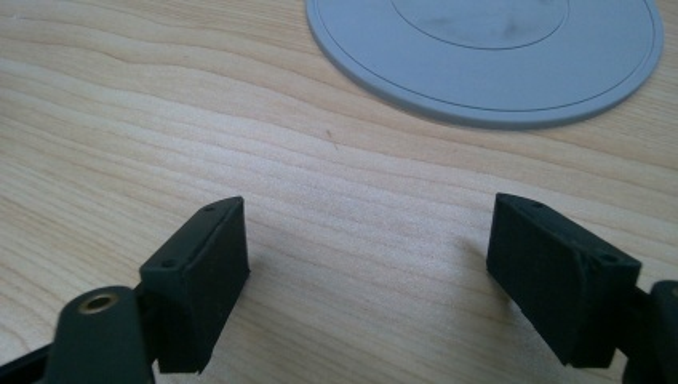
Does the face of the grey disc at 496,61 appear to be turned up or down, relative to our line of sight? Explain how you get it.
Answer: Normal (right, down, forward): x=0.00, y=-0.49, z=-0.87
Result: up
